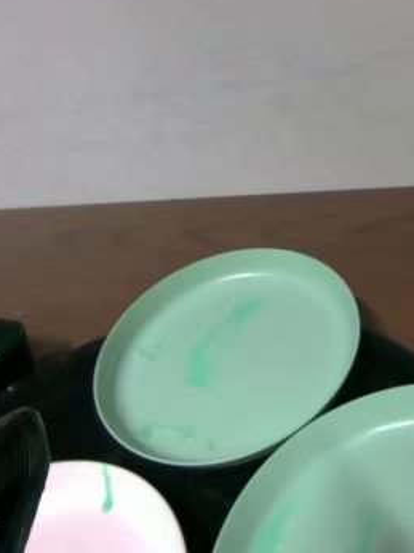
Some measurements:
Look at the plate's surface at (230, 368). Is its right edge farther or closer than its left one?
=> Closer.
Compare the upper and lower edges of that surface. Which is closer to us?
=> Lower.
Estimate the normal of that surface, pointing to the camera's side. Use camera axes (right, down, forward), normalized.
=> (-0.33, -0.72, -0.62)
